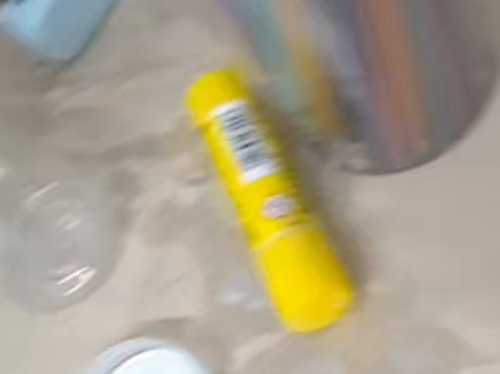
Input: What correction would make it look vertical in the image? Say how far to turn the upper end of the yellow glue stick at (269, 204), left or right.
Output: turn it 25 degrees right
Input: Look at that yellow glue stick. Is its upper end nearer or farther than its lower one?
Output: farther
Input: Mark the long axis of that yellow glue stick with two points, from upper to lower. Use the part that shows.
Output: (207, 74) and (326, 326)
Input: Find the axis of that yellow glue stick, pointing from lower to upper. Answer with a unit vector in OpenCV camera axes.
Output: x=-0.36, y=-0.78, z=0.51
